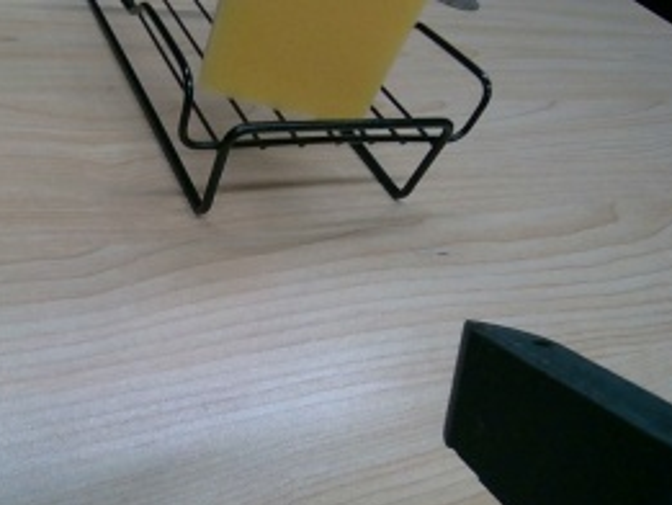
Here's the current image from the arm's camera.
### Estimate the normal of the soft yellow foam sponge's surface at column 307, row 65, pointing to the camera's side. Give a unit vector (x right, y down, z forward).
[0.12, 0.68, -0.72]

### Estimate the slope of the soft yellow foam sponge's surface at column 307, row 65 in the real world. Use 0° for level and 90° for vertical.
87°

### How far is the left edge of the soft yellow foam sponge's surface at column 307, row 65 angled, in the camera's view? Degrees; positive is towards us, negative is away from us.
7

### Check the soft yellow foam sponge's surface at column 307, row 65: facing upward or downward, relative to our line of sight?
down

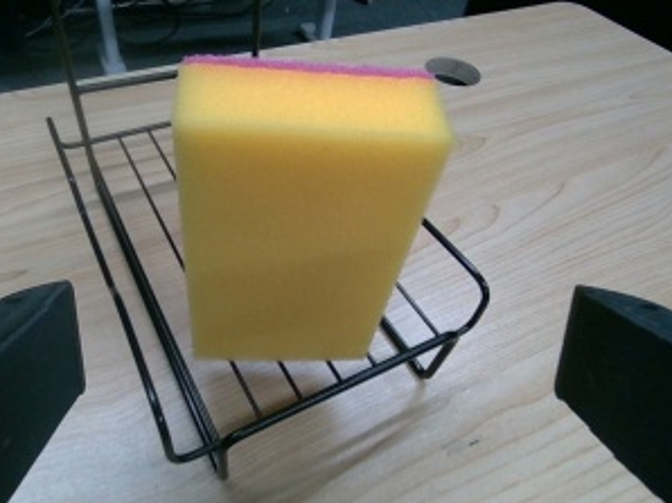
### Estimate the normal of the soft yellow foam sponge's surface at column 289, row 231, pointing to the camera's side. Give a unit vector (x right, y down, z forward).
[0.14, 0.72, -0.68]

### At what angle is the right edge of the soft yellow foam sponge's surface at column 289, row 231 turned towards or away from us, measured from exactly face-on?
6° away

